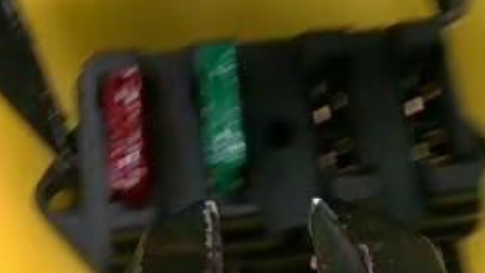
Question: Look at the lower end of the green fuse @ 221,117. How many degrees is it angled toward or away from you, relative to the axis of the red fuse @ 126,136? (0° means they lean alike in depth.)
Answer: 2 degrees toward

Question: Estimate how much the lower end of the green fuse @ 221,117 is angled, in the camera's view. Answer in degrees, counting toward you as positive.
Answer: 19

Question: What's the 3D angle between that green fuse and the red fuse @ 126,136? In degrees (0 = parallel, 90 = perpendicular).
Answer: 4 degrees

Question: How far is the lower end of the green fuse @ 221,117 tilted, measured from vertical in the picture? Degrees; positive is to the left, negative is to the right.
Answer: -5

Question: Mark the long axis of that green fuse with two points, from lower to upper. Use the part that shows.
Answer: 228,192 and 214,43

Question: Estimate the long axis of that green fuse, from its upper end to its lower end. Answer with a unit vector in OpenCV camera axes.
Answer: x=0.09, y=0.95, z=-0.29

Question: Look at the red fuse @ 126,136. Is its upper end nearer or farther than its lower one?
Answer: farther

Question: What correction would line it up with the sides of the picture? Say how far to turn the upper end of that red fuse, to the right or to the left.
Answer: turn it 7 degrees right

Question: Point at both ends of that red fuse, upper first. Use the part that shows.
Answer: 118,68 and 134,203

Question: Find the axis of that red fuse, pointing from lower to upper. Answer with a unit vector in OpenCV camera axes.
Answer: x=-0.15, y=-0.95, z=0.26

